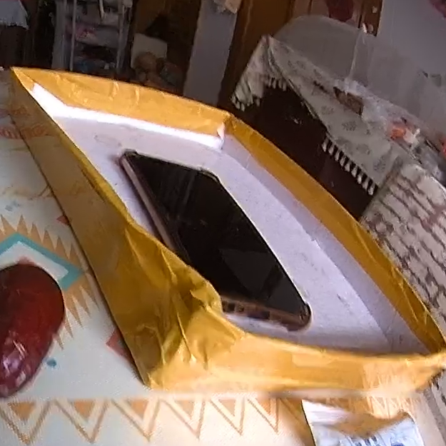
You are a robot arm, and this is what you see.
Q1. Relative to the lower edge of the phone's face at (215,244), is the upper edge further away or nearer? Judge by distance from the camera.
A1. Further away

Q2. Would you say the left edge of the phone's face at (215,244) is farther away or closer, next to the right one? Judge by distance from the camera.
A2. Closer

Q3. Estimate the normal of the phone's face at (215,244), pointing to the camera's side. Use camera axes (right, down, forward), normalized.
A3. [0.41, -0.83, -0.39]

